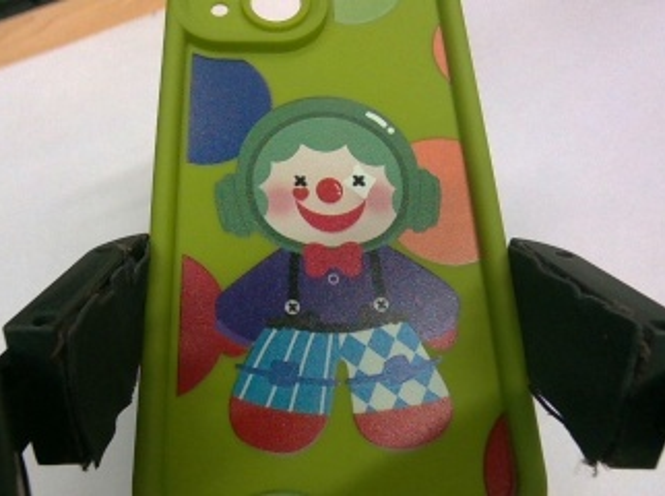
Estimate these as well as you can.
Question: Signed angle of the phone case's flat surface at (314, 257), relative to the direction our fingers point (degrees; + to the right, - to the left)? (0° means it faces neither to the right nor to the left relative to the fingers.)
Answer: 1

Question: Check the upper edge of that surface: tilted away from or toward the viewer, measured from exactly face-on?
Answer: away

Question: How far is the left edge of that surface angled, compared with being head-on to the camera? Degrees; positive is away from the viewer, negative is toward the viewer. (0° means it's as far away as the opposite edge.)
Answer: -5

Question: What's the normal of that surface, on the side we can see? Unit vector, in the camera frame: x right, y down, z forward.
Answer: (0.12, -0.29, -0.95)

